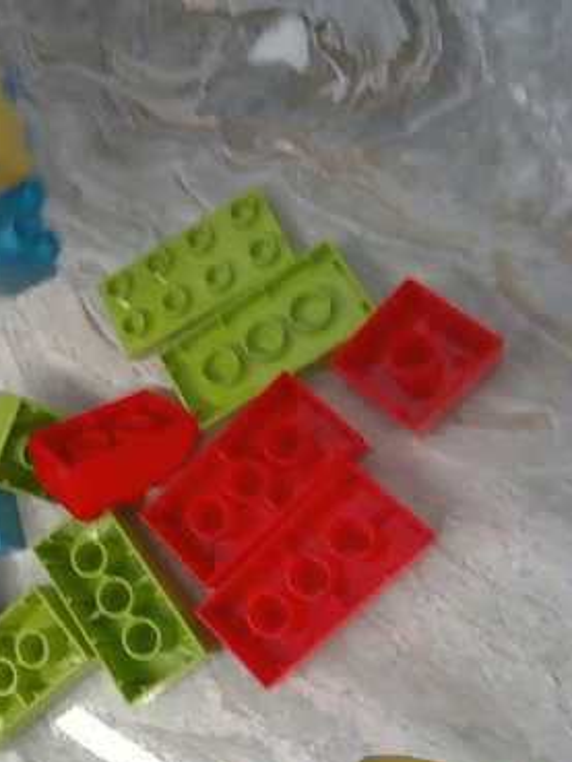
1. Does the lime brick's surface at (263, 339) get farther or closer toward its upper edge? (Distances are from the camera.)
farther
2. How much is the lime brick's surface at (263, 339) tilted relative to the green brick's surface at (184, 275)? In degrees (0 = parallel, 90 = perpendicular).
1°
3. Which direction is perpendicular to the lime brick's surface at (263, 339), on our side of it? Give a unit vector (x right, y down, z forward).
x=-0.22, y=-0.25, z=-0.94
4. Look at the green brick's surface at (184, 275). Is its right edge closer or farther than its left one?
closer
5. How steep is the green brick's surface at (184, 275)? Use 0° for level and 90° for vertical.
2°
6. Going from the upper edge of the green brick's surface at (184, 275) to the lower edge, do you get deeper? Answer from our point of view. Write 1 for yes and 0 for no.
0
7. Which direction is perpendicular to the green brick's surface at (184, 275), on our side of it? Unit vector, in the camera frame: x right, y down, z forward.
x=-0.22, y=-0.26, z=-0.94
